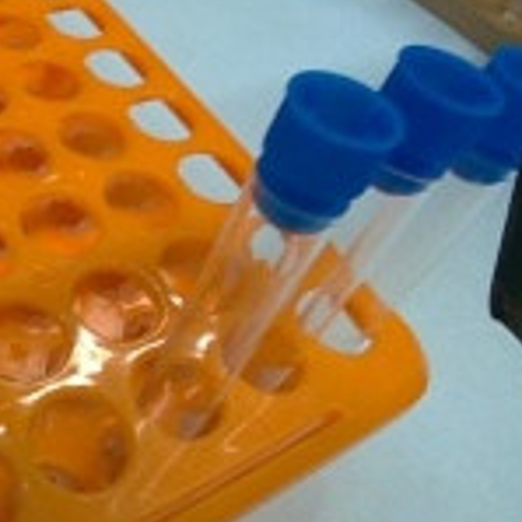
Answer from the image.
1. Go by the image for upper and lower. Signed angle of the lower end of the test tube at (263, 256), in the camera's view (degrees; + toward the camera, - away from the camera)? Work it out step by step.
Ends: lower (164, 426); upper (361, 85)
Axis, upper to lower (right, down, forward): [-0.33, 0.57, 0.75]
Result: -53
